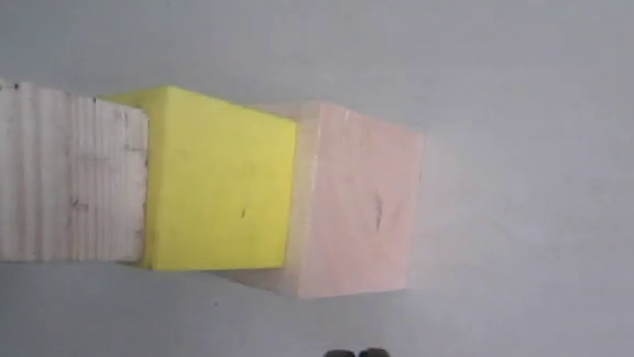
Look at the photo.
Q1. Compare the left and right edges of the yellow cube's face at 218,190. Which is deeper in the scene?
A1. Right

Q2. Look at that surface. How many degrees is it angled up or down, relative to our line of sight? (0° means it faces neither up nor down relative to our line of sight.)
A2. Down by 5 degrees

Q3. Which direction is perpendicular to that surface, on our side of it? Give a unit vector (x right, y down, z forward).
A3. x=0.71, y=0.07, z=-0.70

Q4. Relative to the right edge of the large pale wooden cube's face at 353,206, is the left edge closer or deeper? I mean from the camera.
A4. Closer

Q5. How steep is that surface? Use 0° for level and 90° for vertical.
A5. 90 degrees

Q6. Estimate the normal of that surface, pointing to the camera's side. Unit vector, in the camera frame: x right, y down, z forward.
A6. x=0.73, y=0.06, z=-0.68

